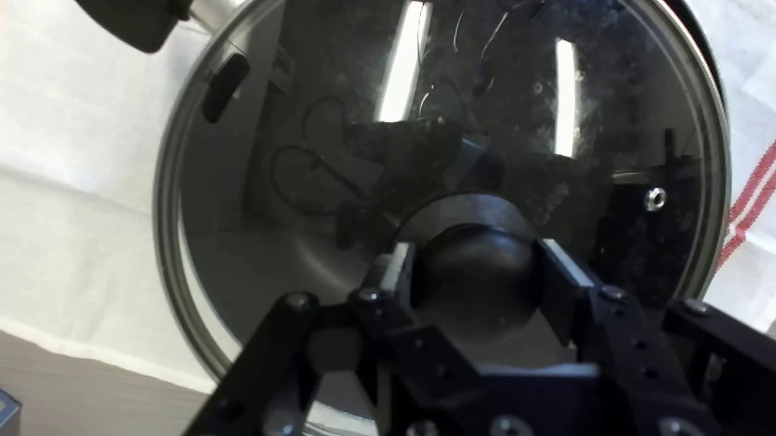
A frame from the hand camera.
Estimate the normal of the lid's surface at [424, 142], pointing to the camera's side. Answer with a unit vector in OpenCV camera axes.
(0.03, 0.23, -0.97)
